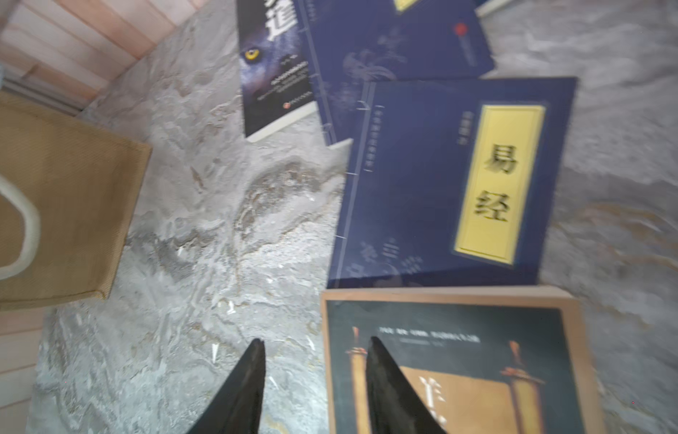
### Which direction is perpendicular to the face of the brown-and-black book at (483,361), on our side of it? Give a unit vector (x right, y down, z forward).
[-0.42, -0.06, -0.91]

